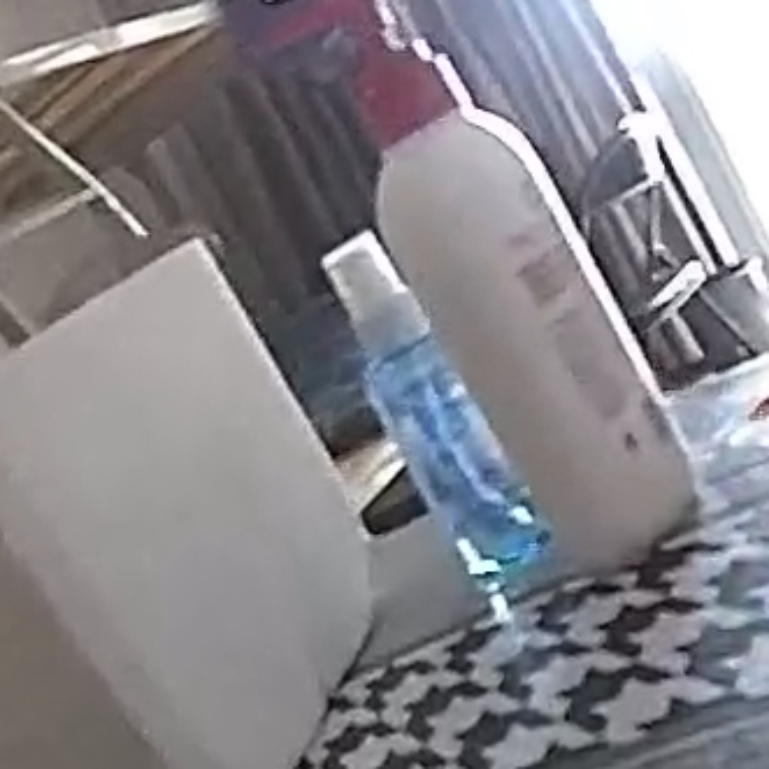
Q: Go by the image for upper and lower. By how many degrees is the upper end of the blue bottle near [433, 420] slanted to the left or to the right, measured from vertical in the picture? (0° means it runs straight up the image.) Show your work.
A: Ends: upper [346, 244]; lower [525, 595]
Result: Left by 27 degrees.
